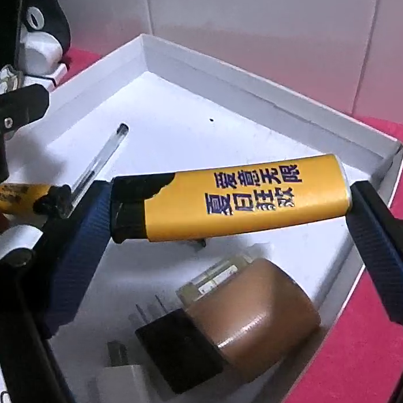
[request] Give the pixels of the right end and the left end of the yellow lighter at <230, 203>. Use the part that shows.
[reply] <347, 181> and <112, 215>
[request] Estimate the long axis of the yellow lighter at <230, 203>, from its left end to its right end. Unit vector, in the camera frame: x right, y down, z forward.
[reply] [0.99, -0.13, -0.01]
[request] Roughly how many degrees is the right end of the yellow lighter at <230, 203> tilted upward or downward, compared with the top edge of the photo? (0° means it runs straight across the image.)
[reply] Upward by 8°.
